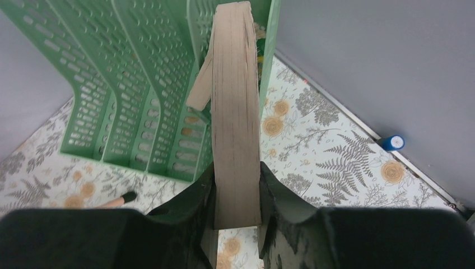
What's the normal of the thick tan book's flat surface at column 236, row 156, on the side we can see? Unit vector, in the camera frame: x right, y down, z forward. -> x=0.01, y=-0.19, z=-0.98
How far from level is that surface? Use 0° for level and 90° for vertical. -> 5 degrees.
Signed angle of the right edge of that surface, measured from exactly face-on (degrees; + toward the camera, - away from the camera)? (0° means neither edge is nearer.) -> 0
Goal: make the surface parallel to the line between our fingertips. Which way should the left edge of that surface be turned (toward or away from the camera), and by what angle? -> Turn it away from the camera by 2 degrees.
